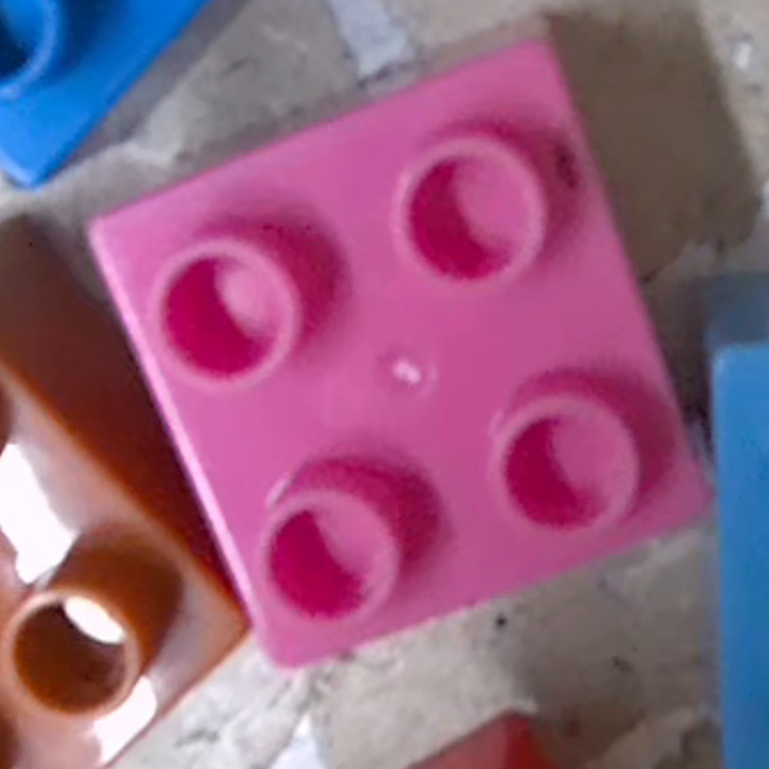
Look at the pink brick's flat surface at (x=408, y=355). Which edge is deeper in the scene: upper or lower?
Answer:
Lower.
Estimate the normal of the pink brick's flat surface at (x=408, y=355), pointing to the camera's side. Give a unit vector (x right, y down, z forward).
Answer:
[-0.09, 0.27, -0.96]
